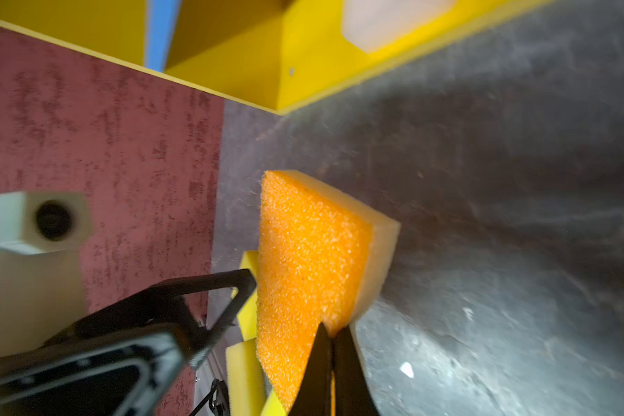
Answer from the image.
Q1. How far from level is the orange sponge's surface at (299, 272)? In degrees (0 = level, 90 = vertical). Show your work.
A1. Normal (right, down, forward): (-0.82, 0.06, -0.56)
Up: (-0.81, -0.04, -0.58)
Result: 6 deg

